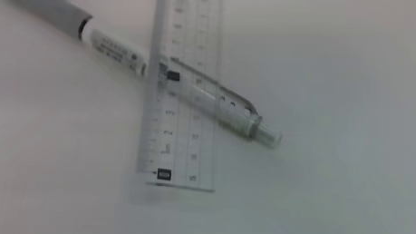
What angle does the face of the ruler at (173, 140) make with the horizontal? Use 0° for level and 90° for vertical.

9 degrees.

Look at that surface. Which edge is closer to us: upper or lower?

The lower edge.

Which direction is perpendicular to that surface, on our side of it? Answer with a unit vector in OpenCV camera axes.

(0.15, -0.67, -0.73)

